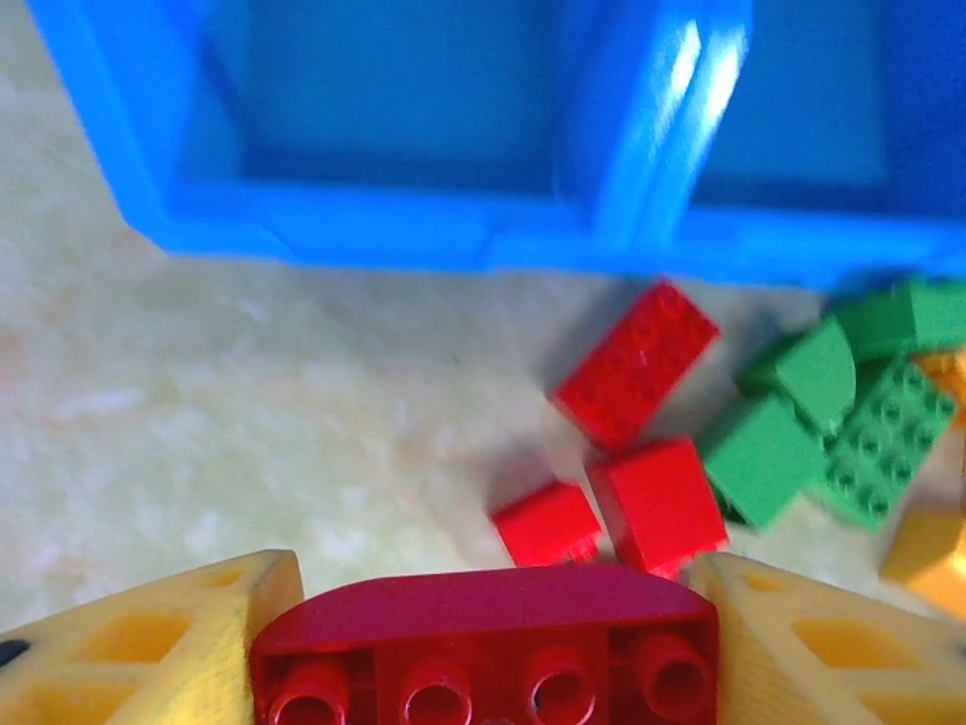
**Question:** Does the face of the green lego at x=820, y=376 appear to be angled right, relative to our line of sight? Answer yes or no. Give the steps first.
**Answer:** Normal (right, down, forward): [0.09, -0.14, -0.99]
Result: Yes.

